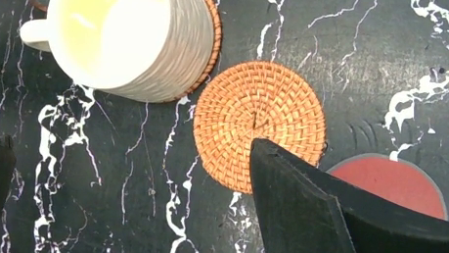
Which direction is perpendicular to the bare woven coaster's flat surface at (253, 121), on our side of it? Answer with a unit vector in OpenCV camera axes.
(-0.23, 0.00, -0.97)
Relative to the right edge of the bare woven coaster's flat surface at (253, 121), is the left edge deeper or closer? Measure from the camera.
deeper
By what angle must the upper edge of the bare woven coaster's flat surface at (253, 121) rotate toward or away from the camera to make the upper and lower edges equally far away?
turn it 1 degree toward the camera
